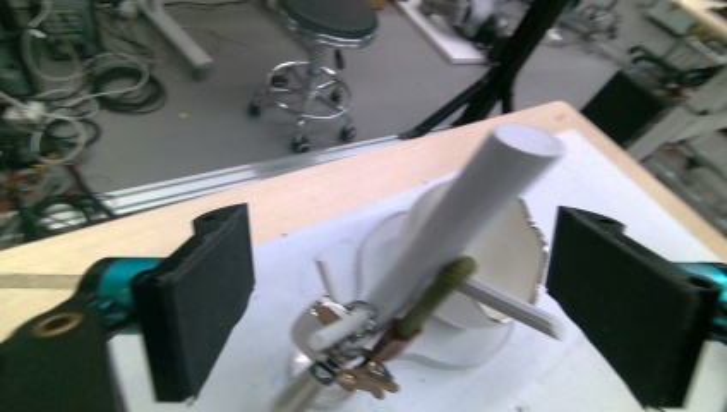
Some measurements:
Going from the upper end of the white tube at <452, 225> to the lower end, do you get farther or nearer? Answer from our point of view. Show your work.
Ends: lower <371, 318>; upper <538, 124>
Axis, upper to lower (right, down, forward): [-0.32, 0.60, 0.73]
Result: Farther.

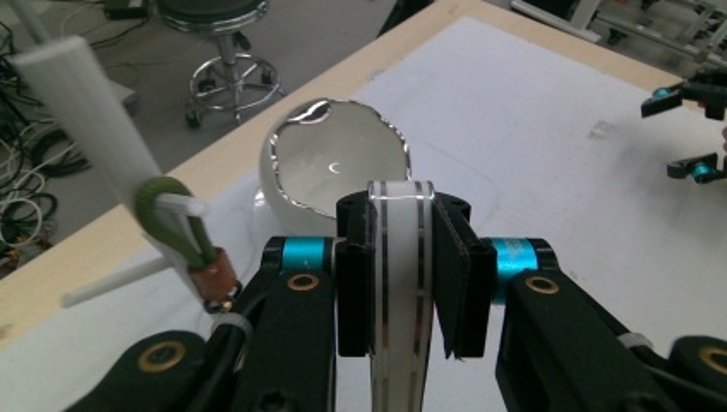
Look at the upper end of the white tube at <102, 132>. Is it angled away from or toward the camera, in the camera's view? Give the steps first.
Ends: upper <42, 44>; lower <150, 204>
Axis, lower to upper (right, down, forward): [0.07, -0.58, -0.81]
Result: Toward.

